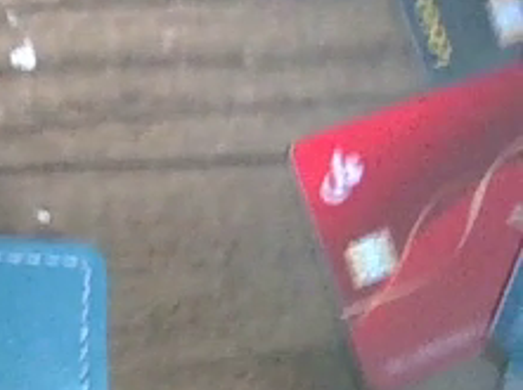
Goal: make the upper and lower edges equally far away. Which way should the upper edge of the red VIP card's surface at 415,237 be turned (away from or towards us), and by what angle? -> Turn it 4° towards us.
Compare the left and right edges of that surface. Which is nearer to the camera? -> Left.
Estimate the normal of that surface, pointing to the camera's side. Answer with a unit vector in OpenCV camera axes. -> (0.62, -0.08, -0.78)
